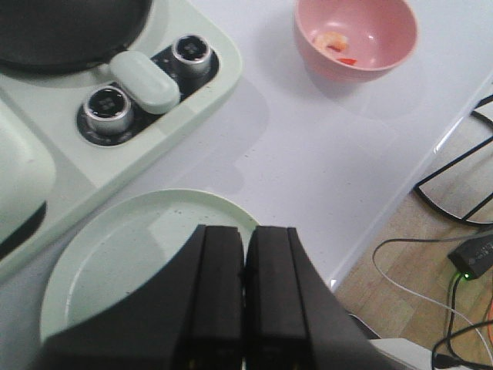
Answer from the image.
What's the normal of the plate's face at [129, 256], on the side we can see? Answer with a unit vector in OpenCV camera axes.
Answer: (0.18, -0.34, -0.93)
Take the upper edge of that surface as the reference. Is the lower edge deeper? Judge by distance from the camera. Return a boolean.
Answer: false
